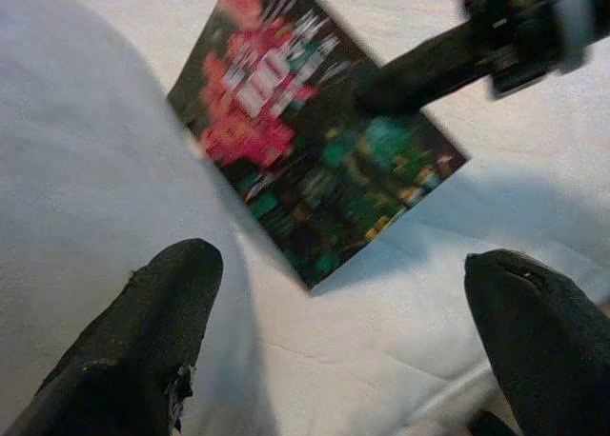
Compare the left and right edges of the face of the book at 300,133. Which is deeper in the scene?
Left.
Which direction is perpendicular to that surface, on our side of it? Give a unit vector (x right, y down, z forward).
(-0.53, 0.19, -0.83)
